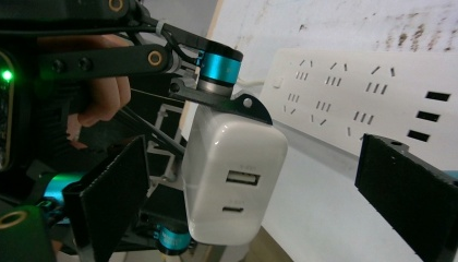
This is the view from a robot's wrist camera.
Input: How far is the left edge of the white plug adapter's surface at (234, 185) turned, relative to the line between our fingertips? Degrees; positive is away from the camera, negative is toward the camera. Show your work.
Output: Normal (right, down, forward): (0.18, 0.32, -0.93)
Line between the fingertips: (1.00, 0.01, 0.02)
Result: -10
